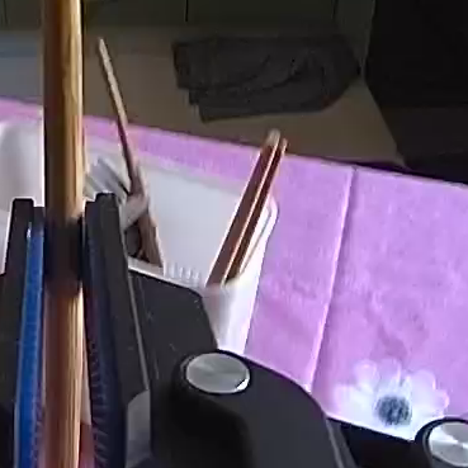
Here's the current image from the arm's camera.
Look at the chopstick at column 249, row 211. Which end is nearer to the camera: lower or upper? The upper end
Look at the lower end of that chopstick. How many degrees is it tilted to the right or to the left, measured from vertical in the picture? To the left by 21 deg
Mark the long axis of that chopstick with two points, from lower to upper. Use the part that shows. column 217, row 291 and column 278, row 131
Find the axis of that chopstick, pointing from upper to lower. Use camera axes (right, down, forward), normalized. (-0.24, 0.65, 0.73)
